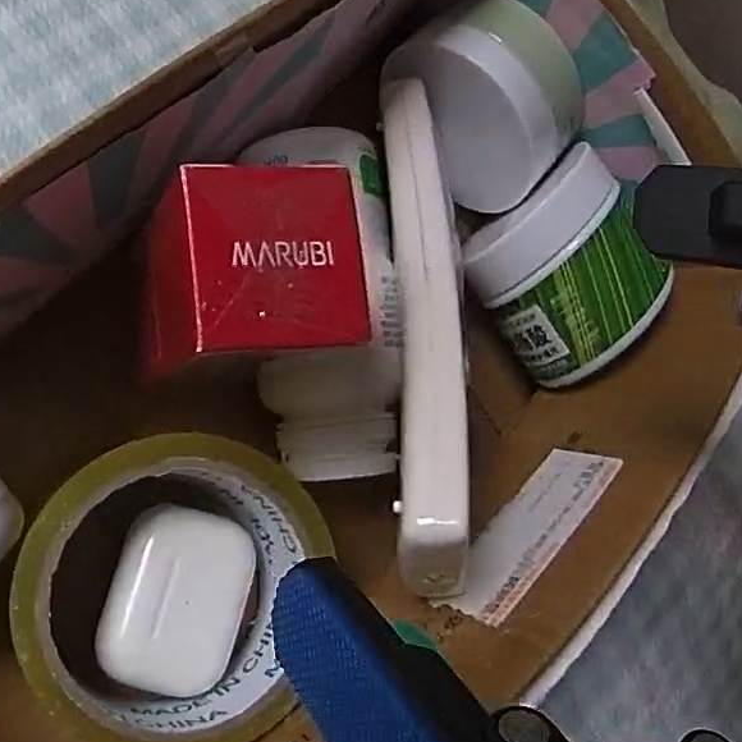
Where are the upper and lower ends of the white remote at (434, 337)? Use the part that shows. (402, 79) and (431, 598)
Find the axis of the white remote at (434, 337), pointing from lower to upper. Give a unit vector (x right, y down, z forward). [-0.02, -0.95, 0.31]
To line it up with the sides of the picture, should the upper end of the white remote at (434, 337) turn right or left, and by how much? turn it 3° right
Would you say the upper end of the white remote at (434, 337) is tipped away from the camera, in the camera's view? yes
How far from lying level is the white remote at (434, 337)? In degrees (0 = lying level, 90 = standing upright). 10°
